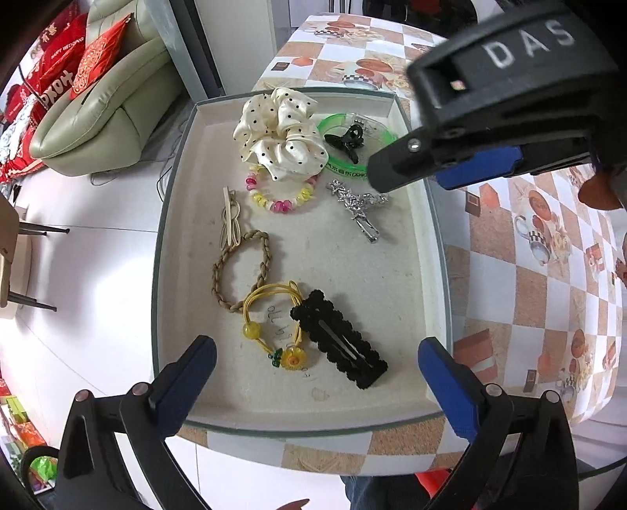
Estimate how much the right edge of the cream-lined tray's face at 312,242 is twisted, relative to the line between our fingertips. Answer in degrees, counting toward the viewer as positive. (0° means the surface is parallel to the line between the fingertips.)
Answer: -1
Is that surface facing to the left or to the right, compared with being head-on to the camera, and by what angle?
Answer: right by 1 degree
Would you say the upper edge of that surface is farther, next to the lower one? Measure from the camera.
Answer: yes
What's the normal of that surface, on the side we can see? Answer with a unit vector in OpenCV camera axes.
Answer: x=0.01, y=-0.27, z=-0.96
